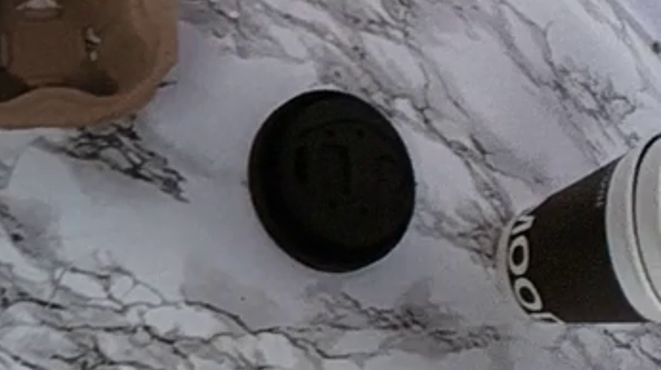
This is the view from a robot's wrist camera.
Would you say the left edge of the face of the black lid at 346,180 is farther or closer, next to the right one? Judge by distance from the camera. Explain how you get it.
Normal (right, down, forward): x=0.44, y=-0.23, z=-0.87
Result: closer

